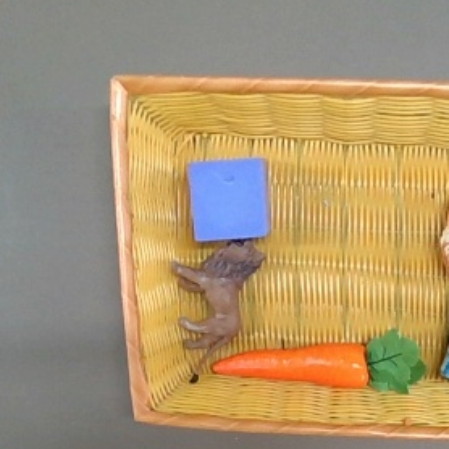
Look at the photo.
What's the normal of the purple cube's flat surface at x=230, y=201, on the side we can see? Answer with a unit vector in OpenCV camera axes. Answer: [-0.14, -0.05, -0.99]
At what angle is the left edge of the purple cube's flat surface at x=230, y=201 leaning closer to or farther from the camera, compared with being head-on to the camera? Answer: farther by 7 degrees
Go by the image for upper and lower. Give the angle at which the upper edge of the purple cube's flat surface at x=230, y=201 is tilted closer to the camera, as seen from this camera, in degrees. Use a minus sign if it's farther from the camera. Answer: -5
